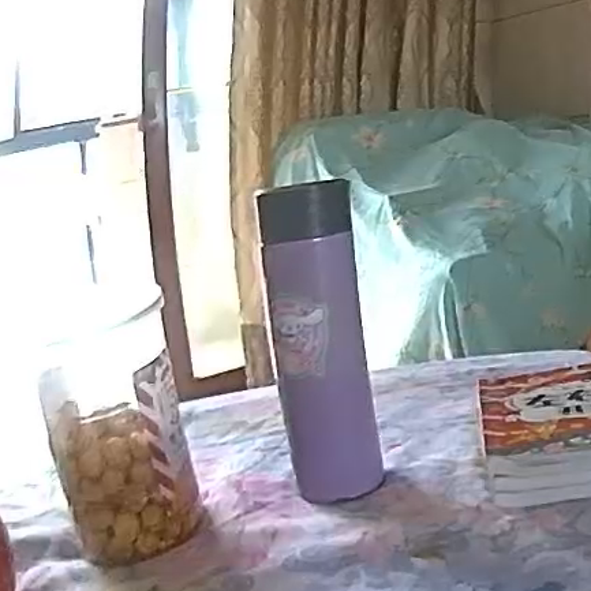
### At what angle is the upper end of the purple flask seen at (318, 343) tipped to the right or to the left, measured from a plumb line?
1 deg to the right

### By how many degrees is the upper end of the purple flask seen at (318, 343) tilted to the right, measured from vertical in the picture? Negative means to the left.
-8

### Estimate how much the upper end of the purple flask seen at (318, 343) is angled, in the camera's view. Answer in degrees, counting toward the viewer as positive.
8

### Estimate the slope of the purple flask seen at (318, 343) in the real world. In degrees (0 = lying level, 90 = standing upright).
86 deg

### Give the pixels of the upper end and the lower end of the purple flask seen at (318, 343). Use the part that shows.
(303, 182) and (345, 503)

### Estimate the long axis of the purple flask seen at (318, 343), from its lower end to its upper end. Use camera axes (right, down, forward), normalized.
[-0.14, -0.99, -0.08]

